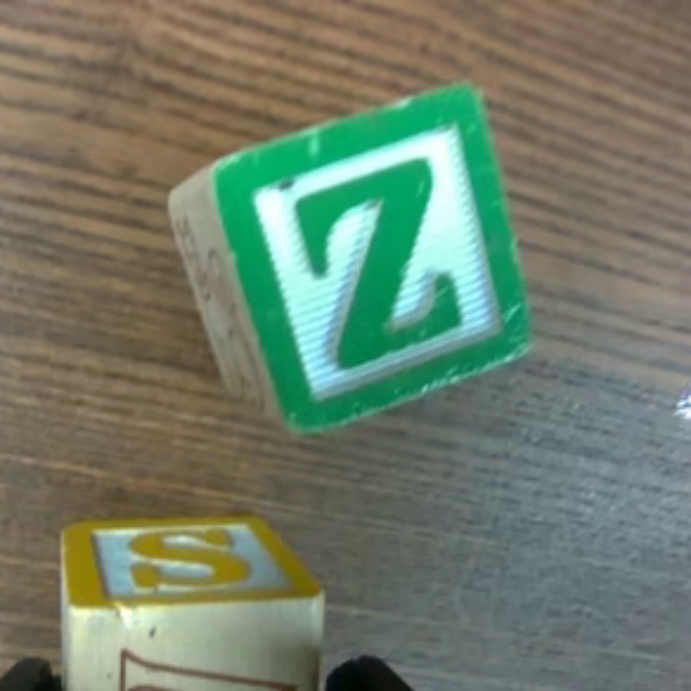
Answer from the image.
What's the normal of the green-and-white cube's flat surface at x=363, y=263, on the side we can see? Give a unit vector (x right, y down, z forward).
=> [0.34, 0.10, -0.93]
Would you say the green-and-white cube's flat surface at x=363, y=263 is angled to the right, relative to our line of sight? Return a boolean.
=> True
